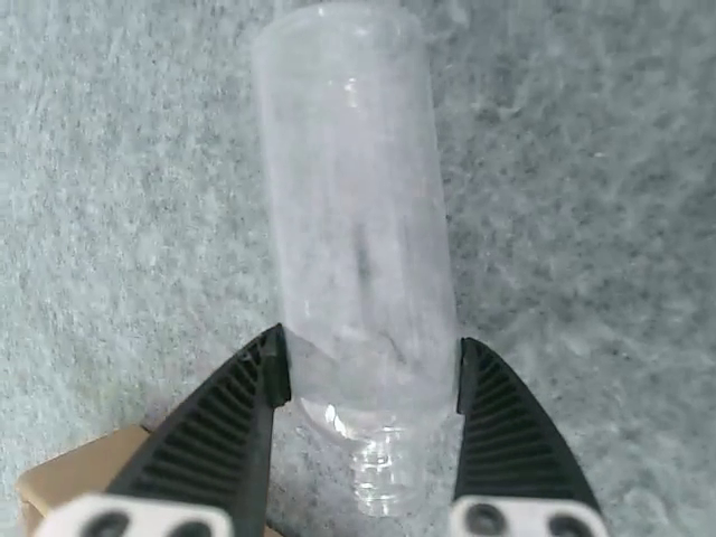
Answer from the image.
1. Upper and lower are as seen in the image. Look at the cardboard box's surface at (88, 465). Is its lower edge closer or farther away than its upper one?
Closer
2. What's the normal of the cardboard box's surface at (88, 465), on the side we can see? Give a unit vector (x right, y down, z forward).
[0.17, -0.94, -0.28]
